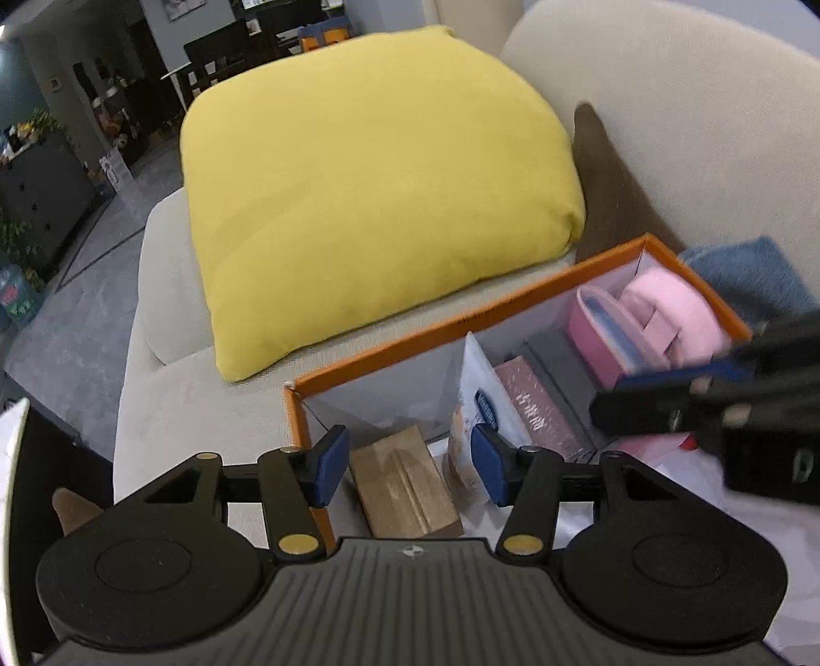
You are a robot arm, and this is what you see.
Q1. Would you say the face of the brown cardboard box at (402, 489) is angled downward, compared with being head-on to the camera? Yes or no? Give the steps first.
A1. Normal (right, down, forward): (-0.12, -0.68, -0.73)
Result: No.

